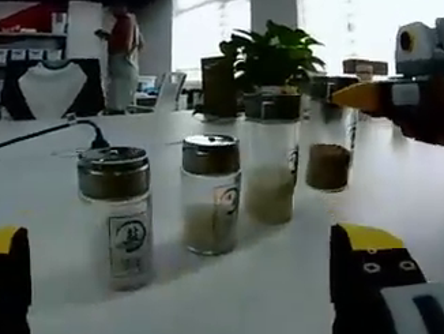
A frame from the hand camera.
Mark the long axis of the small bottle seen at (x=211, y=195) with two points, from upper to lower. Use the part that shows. (x=212, y=135) and (x=209, y=254)
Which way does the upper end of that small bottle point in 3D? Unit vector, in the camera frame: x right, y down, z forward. x=0.02, y=-0.98, z=-0.22
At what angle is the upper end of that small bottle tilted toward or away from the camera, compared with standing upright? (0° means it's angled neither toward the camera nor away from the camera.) 3° away
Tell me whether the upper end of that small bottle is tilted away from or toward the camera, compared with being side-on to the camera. toward
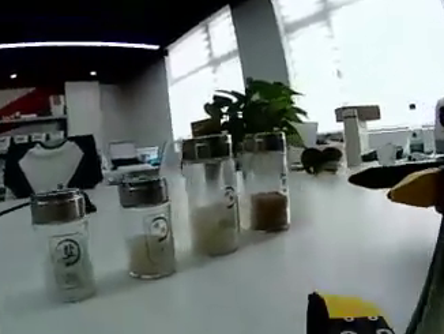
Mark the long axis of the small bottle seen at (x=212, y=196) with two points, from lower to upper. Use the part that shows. (x=218, y=255) and (x=203, y=136)
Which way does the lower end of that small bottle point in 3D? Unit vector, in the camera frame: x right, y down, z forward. x=0.13, y=0.99, z=0.02
